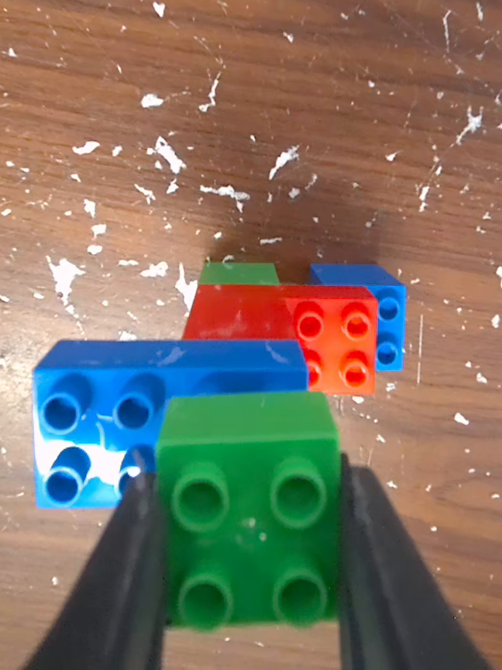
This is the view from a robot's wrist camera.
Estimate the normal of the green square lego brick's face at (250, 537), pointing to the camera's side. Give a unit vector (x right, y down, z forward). [0.05, 0.13, -0.99]
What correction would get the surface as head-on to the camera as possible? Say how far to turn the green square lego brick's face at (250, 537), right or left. Turn it 3 degrees left
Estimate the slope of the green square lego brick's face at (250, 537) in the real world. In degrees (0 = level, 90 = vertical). 11 degrees
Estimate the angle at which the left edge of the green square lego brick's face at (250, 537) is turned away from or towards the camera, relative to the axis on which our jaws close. 2 degrees towards
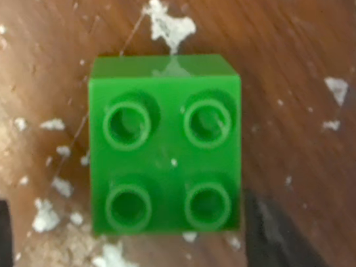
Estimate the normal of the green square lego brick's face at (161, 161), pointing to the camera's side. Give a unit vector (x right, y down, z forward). [0.10, 0.32, -0.94]
